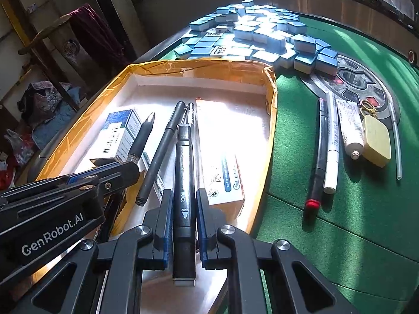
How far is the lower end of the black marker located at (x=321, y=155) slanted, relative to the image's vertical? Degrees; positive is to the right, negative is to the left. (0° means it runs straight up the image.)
-6
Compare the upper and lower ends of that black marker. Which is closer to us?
the lower end
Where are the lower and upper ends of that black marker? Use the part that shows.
(x=310, y=212) and (x=322, y=98)
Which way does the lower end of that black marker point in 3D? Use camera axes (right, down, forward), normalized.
[-0.43, 0.79, -0.44]
